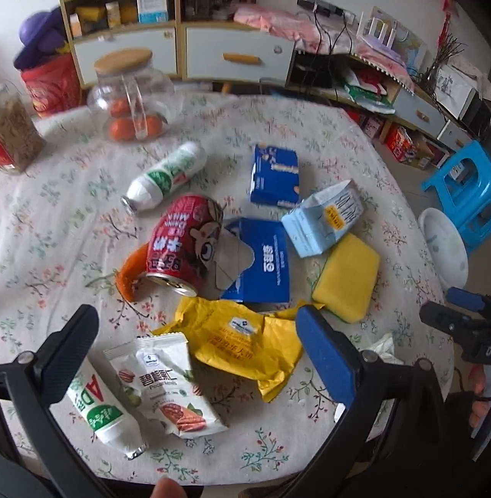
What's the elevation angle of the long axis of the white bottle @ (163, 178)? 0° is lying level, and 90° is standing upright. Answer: 4°
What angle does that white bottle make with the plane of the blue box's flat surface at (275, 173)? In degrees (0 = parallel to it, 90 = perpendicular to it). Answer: 2°
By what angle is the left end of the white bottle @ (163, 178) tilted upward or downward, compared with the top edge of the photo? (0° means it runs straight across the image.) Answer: down by 39°
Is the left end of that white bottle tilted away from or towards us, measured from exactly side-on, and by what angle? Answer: towards by 22°
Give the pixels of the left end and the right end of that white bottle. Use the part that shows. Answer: (126, 210) and (202, 147)
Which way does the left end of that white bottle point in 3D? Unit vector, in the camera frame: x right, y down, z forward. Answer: (-0.60, 0.69, -0.40)
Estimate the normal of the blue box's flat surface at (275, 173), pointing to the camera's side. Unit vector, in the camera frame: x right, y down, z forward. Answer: (0.15, -0.43, -0.89)
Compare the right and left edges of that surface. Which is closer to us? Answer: left
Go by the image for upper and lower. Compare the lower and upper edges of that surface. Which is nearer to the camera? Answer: lower
